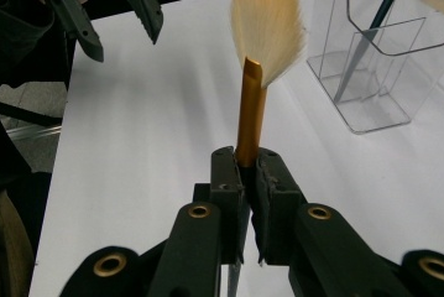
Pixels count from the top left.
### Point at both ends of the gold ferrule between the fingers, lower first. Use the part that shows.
(246, 166) and (255, 59)

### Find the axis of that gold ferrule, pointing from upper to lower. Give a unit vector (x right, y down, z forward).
x=-0.03, y=0.89, z=0.46

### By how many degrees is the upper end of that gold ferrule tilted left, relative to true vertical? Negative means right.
-8

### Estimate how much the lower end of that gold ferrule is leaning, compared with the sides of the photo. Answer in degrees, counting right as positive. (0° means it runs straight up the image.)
-5

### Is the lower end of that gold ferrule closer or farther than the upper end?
Farther

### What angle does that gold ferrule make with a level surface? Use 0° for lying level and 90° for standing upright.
63°

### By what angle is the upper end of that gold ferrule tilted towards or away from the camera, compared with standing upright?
Away by 26°

